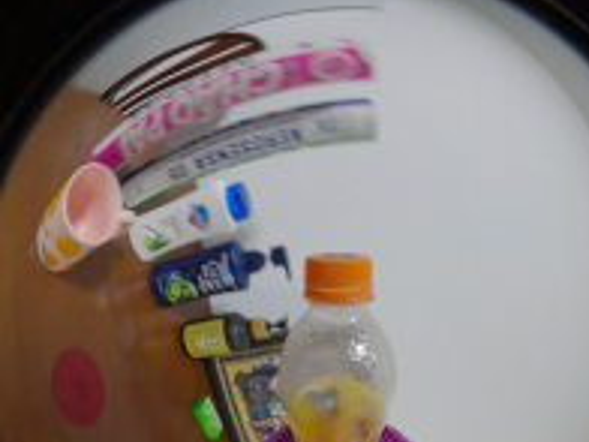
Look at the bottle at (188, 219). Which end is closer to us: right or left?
right
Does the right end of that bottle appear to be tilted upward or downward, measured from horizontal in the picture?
up
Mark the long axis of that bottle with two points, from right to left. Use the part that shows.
(248, 200) and (131, 244)
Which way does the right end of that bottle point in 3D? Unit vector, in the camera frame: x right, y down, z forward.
x=0.98, y=-0.19, z=-0.11
